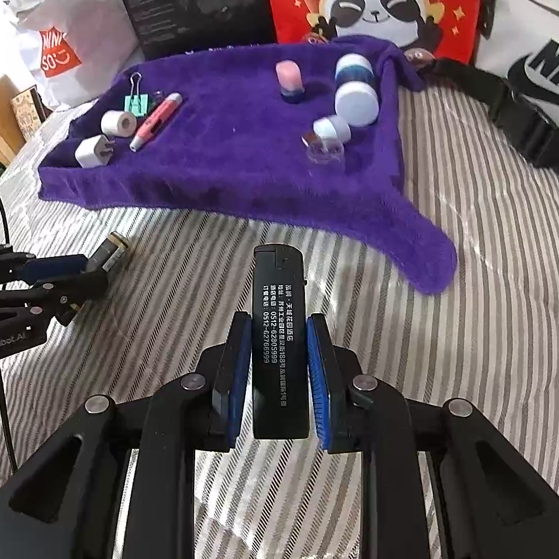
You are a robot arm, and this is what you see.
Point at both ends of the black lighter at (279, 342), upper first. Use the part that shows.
(278, 243) and (280, 440)

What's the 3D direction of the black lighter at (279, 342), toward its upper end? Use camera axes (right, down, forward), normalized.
x=-0.01, y=-0.93, z=0.36

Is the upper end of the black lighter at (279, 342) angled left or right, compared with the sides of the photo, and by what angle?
1° left

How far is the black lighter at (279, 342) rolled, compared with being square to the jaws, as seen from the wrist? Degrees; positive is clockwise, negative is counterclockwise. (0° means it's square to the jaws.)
-1

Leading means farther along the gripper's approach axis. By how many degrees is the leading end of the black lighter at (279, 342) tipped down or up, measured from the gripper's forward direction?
47° up

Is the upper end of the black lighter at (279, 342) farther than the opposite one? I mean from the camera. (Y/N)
Y

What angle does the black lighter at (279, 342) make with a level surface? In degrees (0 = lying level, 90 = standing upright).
5°

